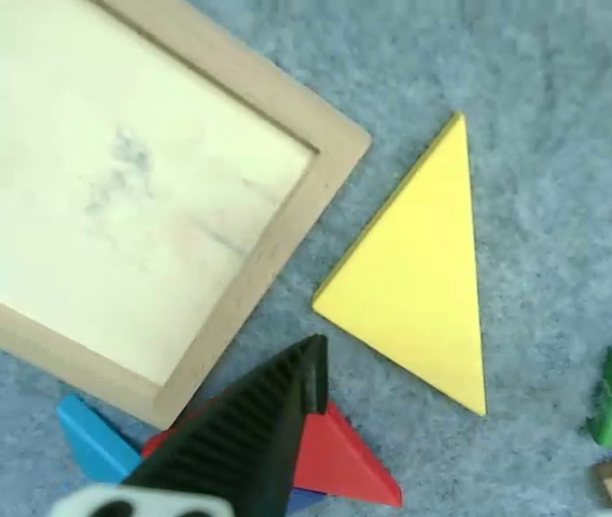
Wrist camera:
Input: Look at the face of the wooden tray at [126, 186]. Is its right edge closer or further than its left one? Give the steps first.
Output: Normal (right, down, forward): x=-0.14, y=0.42, z=-0.90
Result: Closer.
